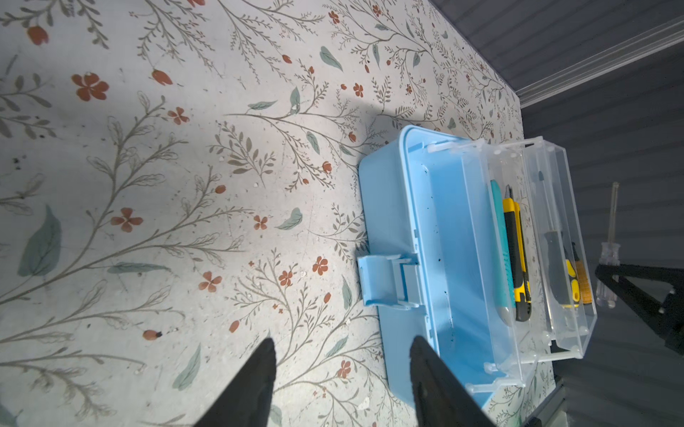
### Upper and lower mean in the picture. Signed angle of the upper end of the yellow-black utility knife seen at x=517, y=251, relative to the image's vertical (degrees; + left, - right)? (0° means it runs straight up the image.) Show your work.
Ends: upper x=508, y=186; lower x=526, y=322
Result: 7

